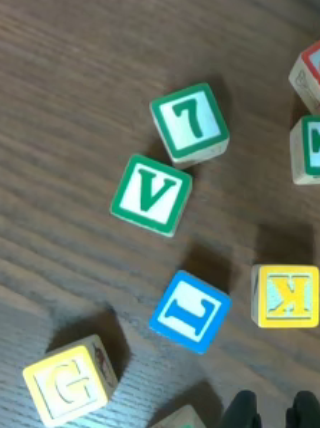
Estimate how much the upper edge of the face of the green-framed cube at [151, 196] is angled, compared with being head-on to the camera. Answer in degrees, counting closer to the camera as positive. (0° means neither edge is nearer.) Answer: -8
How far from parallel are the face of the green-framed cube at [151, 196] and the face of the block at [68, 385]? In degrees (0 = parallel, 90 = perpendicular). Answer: 0°.
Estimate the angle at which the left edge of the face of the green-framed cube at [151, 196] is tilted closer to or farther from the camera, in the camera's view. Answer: 5° farther from the camera.
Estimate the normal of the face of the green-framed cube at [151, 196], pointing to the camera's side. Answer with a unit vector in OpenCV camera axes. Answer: (-0.08, -0.09, -0.99)
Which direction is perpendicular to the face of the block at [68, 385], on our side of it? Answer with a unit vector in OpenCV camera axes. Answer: (-0.07, -0.10, -0.99)
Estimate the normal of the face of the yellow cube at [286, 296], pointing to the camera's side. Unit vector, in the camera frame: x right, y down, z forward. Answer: (-0.08, -0.05, -1.00)
